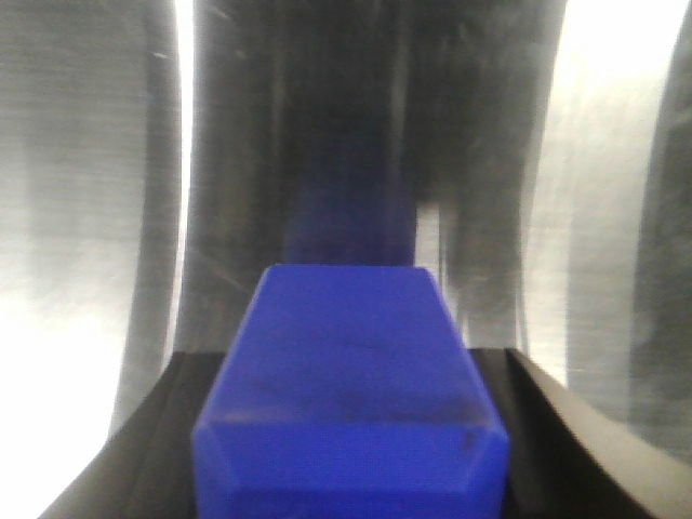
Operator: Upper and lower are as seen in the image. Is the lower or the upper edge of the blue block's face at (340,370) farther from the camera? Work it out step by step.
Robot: Normal (right, down, forward): (0.01, -0.95, -0.32)
Result: upper
